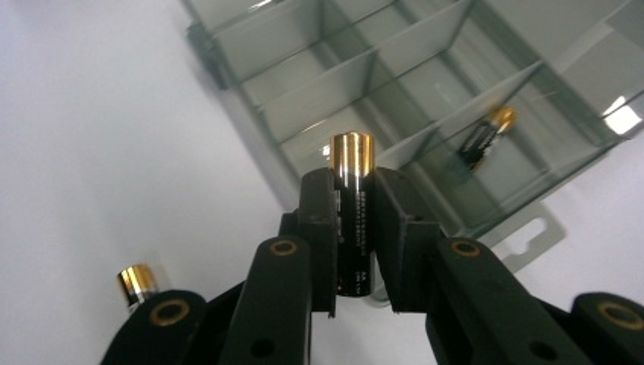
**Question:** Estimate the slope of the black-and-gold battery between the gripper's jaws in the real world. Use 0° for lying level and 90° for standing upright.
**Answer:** 8 deg.

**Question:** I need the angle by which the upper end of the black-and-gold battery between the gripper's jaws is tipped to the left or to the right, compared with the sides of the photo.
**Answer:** 1 deg to the left.

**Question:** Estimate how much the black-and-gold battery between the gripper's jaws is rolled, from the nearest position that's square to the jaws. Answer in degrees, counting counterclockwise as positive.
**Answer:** 0

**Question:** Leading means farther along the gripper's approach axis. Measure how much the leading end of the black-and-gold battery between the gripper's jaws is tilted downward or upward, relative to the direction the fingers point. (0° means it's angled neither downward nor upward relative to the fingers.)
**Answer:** 63 deg upward.

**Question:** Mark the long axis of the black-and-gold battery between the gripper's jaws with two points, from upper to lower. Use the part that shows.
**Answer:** x=351, y=132 and x=354, y=295

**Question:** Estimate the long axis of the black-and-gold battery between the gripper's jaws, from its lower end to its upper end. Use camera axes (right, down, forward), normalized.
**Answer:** (0.00, -0.99, 0.15)

